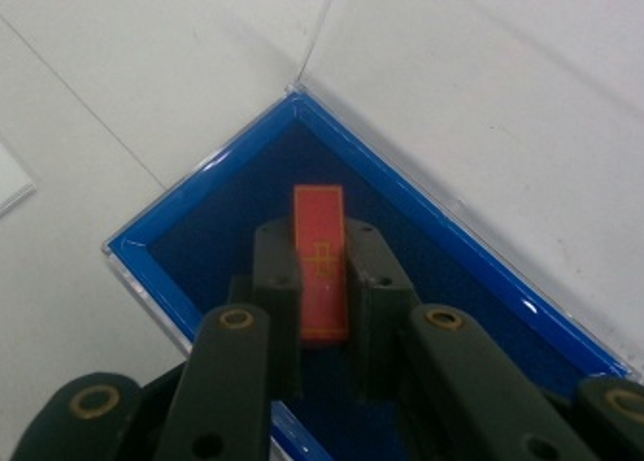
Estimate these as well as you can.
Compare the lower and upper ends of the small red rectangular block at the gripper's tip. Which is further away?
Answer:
the upper end
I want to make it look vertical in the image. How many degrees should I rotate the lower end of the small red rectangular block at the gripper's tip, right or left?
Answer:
turn it left by 5°
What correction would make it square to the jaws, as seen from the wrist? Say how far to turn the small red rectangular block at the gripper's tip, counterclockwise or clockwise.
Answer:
turn it clockwise by 4°
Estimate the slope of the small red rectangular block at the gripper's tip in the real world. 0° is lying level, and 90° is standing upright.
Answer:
1°
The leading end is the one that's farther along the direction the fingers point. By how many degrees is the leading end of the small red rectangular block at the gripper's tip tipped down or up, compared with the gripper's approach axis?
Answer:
up by 55°
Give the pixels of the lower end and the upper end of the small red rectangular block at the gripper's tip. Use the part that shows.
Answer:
(328, 343) and (314, 183)
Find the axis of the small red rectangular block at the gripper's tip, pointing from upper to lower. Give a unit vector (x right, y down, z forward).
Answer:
[0.08, 0.95, -0.29]
